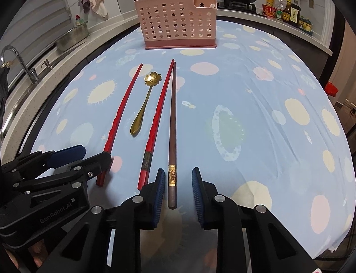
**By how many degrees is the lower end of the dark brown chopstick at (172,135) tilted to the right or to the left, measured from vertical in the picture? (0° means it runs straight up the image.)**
1 degree to the left

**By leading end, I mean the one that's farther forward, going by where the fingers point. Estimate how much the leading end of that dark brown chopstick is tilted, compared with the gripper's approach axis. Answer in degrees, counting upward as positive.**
43

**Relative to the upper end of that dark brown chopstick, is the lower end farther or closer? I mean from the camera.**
Closer

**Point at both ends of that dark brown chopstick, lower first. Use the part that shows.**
(171,209) and (174,62)

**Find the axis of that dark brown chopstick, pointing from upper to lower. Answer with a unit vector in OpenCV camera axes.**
(0.00, 0.84, -0.55)

